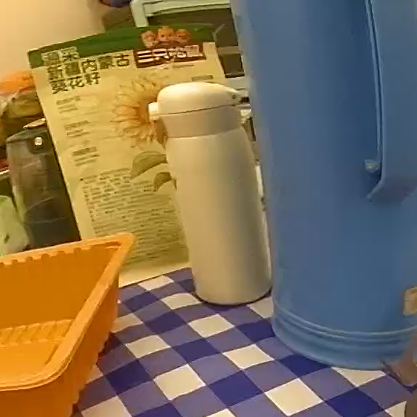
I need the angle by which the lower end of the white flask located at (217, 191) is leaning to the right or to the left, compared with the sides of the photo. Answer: 11° to the right
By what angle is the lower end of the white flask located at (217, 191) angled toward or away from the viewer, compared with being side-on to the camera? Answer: 15° away from the viewer
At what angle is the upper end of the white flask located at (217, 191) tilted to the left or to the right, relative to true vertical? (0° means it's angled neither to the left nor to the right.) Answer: 1° to the left
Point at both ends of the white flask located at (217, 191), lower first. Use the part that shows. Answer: (237, 304) and (192, 81)
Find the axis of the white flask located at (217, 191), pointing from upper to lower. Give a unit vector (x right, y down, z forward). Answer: (0.17, 0.95, 0.27)
